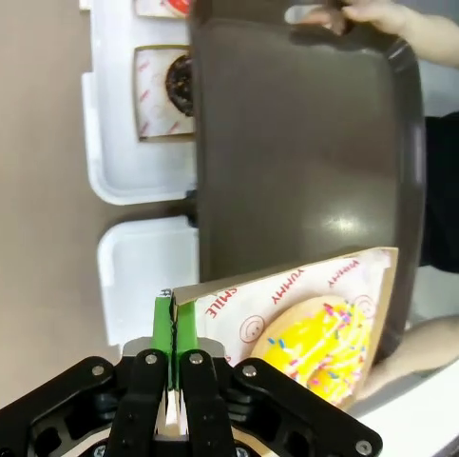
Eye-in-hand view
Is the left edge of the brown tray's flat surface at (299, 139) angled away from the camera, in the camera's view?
No.
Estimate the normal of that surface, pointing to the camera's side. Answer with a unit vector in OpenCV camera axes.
x=0.40, y=0.15, z=-0.90
